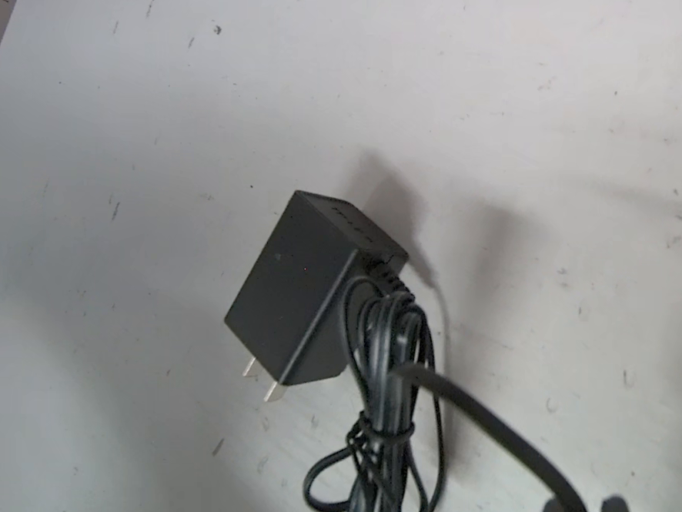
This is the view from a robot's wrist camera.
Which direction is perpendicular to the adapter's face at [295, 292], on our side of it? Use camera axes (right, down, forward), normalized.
x=-0.70, y=-0.10, z=-0.71
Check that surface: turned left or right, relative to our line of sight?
left
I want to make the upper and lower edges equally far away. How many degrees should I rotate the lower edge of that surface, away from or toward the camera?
turn it away from the camera by 5°
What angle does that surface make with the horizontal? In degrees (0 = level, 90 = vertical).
7°
